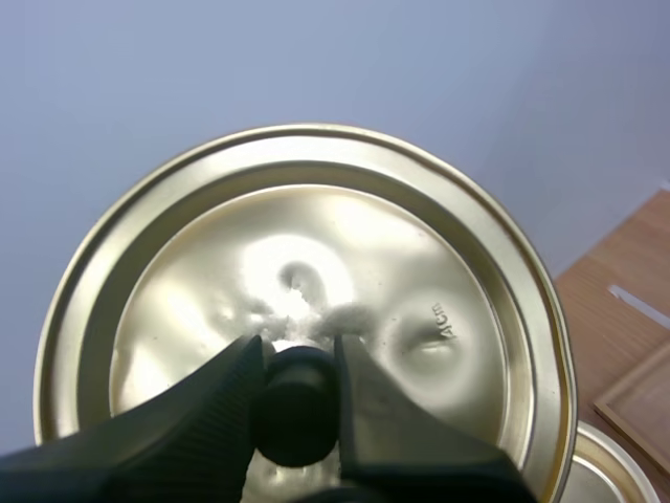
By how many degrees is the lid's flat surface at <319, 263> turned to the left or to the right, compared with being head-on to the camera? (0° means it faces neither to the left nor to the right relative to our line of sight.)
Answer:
Left by 2°
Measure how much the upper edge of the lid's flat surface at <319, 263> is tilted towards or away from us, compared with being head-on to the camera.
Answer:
Away by 4°
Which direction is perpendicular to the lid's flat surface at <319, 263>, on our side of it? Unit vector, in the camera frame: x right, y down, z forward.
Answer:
x=0.00, y=-0.09, z=-1.00
